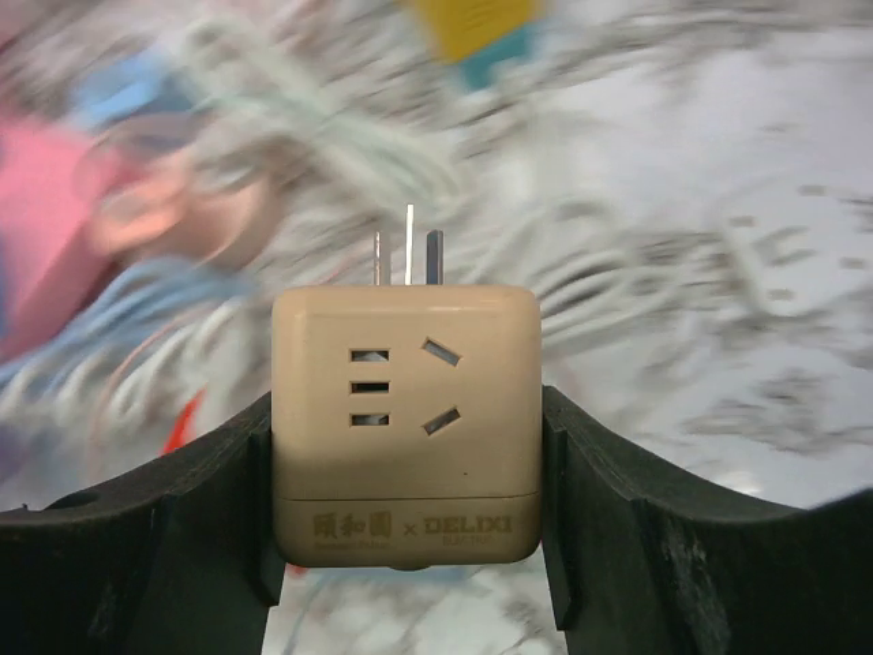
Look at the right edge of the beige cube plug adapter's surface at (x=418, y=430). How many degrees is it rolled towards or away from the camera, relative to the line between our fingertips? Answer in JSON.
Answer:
{"direction": "away", "degrees": 3}
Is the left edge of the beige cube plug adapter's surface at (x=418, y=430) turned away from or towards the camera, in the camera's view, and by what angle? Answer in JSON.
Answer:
{"direction": "towards", "degrees": 1}
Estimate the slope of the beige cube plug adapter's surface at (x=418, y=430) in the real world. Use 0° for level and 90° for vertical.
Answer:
12°.
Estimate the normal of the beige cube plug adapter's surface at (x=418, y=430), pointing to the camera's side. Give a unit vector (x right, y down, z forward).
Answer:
x=0.05, y=-0.05, z=-1.00
